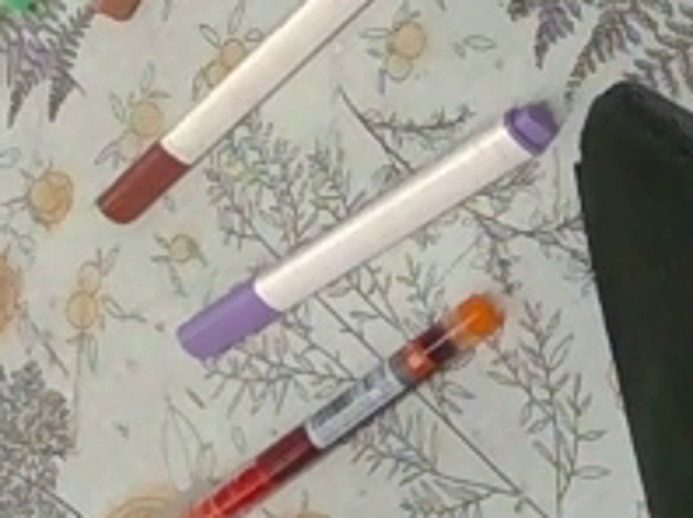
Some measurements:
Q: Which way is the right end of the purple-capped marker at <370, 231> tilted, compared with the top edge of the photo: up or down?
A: up
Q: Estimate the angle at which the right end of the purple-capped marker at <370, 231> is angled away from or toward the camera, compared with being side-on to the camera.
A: toward by 27 deg
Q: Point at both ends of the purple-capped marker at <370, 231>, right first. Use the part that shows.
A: <554, 113> and <184, 350>
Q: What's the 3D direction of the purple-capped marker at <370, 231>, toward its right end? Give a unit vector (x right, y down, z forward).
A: x=0.75, y=-0.47, z=-0.47
